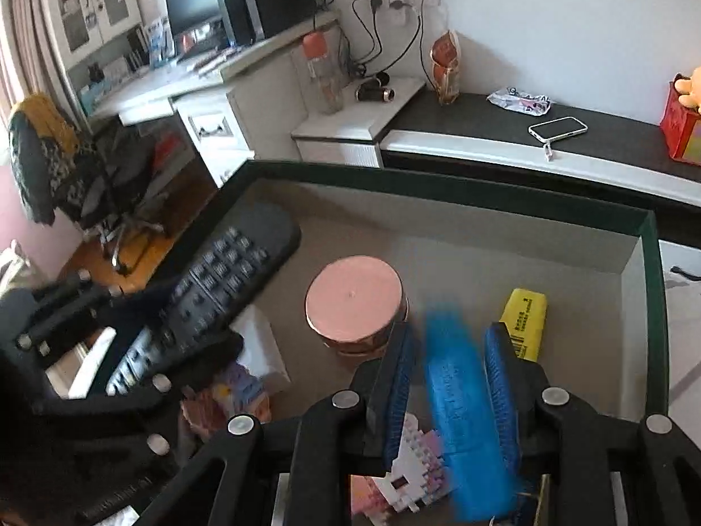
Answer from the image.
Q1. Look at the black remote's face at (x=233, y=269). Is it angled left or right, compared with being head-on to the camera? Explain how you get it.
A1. Normal (right, down, forward): [-0.17, -0.47, -0.86]
Result: Left.

